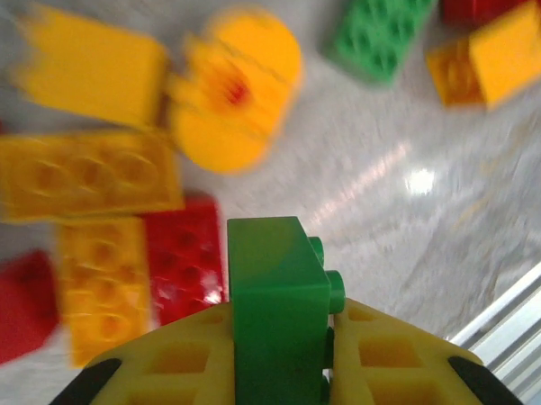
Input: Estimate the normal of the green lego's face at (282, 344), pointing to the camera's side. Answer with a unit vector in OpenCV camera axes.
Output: x=0.11, y=0.34, z=-0.93
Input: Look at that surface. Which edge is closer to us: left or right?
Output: the left edge
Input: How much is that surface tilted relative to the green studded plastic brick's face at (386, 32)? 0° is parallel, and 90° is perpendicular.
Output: 10°
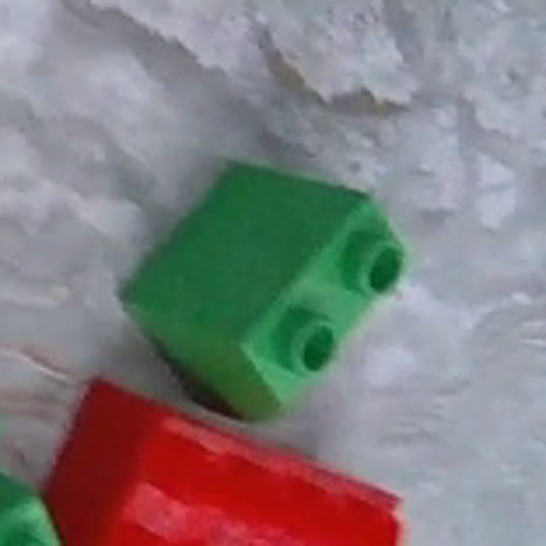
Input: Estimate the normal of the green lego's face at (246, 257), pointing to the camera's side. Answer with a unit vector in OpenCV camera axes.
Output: x=-0.38, y=-0.64, z=-0.67
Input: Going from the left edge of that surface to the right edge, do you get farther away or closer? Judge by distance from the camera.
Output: closer
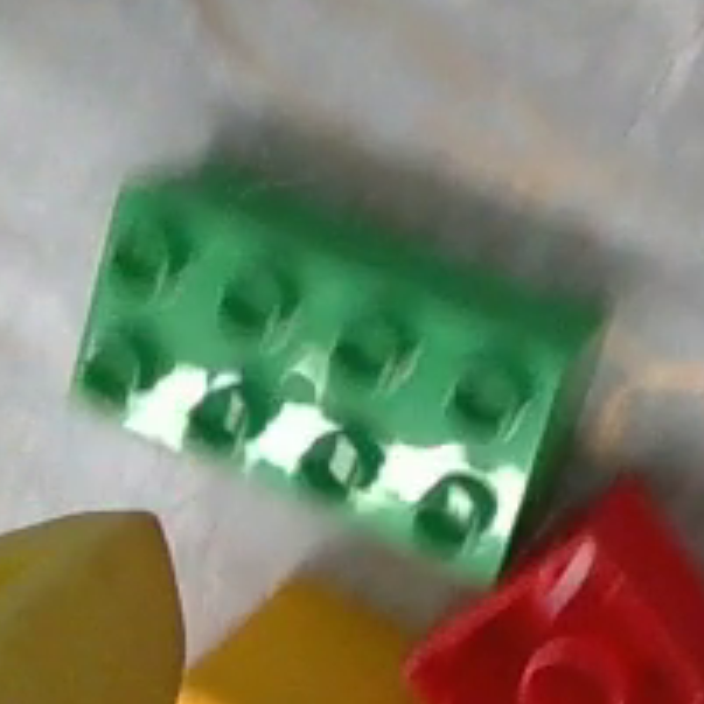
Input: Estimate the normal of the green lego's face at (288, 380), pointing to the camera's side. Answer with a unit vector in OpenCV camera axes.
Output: x=-0.43, y=0.22, z=-0.88
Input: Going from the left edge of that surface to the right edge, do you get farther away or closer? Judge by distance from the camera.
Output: closer
